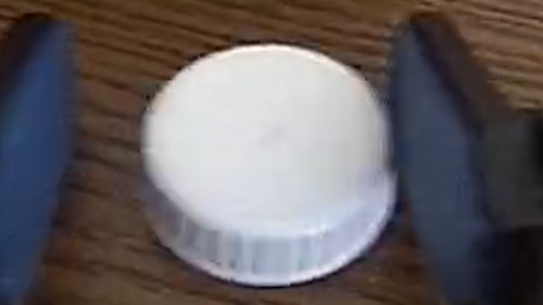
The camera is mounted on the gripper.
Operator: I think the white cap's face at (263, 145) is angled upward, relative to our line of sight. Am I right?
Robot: yep
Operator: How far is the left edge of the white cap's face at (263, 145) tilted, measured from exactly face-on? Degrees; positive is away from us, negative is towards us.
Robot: -5
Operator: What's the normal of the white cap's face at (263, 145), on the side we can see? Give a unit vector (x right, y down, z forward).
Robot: (0.08, -0.36, -0.93)
